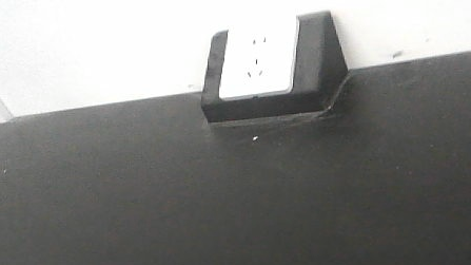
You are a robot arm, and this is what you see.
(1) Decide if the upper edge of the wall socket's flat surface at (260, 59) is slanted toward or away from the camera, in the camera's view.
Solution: away from the camera
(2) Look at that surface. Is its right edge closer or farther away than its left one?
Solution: closer
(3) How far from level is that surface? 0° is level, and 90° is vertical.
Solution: 32 degrees
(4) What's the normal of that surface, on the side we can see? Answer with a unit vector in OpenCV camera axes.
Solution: (-0.50, -0.43, -0.75)
